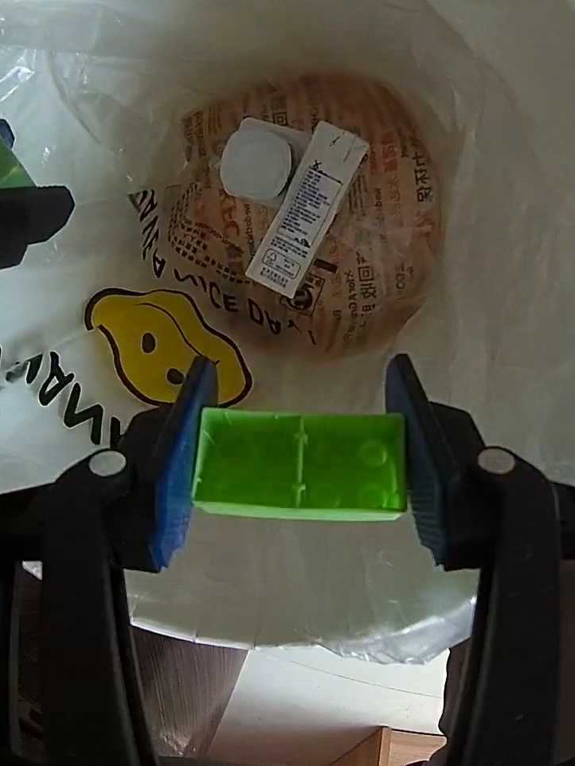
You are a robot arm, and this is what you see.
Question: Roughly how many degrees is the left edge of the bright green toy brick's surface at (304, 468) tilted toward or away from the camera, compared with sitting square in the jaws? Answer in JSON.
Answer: {"direction": "away", "degrees": 4}

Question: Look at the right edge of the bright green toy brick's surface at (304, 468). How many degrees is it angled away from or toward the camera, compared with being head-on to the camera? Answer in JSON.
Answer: {"direction": "toward", "degrees": 3}

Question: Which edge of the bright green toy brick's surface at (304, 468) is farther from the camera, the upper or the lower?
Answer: upper

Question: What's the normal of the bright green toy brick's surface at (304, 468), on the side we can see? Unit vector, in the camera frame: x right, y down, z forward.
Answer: x=-0.09, y=-0.38, z=-0.92

